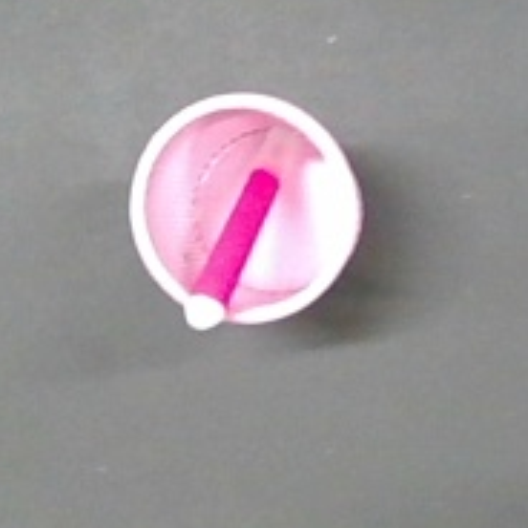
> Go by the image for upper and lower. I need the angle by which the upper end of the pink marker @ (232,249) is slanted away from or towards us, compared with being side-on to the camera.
Away from us by 41°
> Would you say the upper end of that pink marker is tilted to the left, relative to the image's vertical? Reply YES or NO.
NO
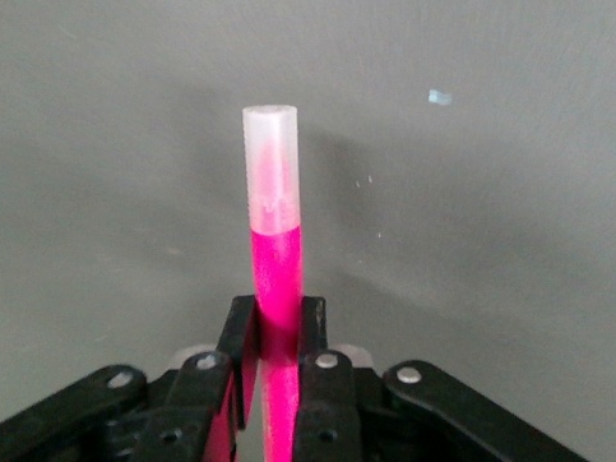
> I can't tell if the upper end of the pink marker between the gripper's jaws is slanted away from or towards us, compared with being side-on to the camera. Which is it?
Towards us
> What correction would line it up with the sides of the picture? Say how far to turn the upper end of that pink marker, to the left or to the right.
Turn it to the right by 2°
